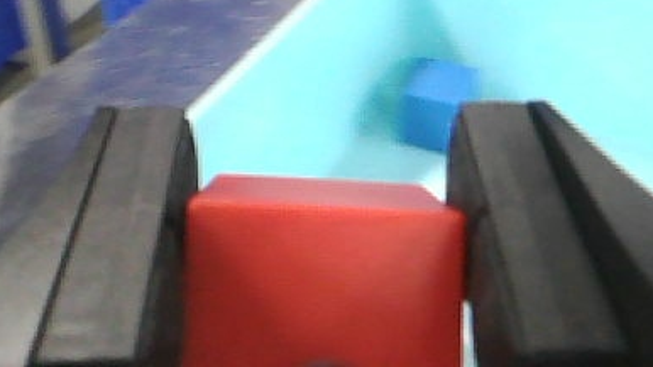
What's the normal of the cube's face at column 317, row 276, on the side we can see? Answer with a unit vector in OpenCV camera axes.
(0.01, 0.38, -0.93)
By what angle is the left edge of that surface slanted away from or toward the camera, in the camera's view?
0 degrees.
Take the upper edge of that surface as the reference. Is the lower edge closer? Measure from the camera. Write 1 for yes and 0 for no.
0
